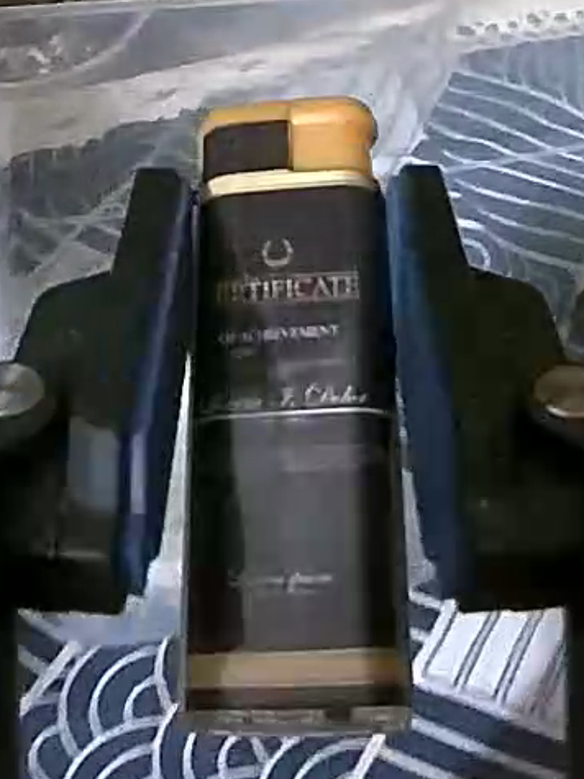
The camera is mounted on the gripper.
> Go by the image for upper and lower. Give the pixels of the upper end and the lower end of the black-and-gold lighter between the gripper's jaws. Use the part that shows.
(x=294, y=98) and (x=290, y=733)
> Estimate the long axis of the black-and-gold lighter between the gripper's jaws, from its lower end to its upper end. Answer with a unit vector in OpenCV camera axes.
x=0.01, y=-0.95, z=0.32
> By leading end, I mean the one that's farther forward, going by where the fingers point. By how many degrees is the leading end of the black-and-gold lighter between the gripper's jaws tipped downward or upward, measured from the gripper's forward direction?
up by 31 degrees
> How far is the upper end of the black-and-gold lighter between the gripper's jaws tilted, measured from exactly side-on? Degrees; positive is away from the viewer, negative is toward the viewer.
19
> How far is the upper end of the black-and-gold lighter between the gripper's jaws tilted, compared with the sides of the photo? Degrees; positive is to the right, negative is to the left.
0
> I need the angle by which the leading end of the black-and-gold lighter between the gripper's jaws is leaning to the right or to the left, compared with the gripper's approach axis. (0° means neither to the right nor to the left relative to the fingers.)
right by 1 degree
